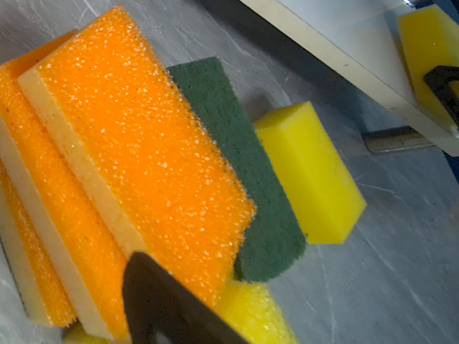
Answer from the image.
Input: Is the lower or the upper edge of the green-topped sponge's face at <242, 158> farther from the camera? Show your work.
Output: Normal (right, down, forward): [0.84, -0.20, -0.50]
Result: The upper edge
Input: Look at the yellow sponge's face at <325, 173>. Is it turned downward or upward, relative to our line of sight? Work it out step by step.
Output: Normal (right, down, forward): [0.85, -0.18, -0.50]
Result: Upward
